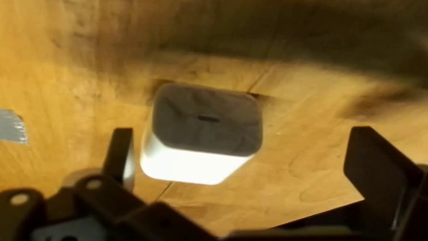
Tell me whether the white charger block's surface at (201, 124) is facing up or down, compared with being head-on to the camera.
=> up
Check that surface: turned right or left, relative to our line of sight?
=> right
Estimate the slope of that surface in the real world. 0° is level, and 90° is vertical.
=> 90 degrees
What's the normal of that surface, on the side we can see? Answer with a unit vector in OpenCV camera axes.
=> (0.21, -0.39, -0.89)
